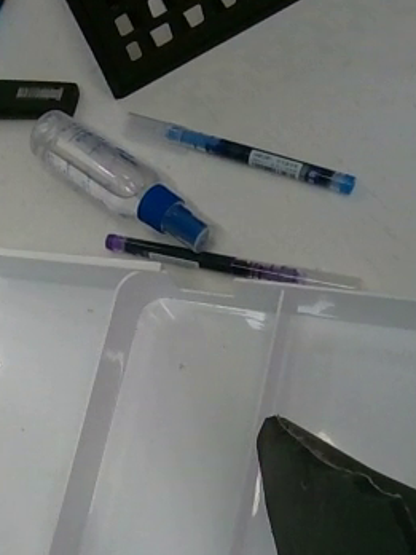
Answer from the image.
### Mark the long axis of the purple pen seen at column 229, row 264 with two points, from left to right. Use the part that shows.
column 105, row 243 and column 360, row 288

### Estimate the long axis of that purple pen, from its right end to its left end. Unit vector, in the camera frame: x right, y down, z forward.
(-0.96, -0.18, 0.22)

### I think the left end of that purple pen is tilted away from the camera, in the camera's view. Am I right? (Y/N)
Y

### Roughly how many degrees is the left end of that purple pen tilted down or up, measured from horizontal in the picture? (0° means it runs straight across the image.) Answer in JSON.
{"direction": "up", "degrees": 10}

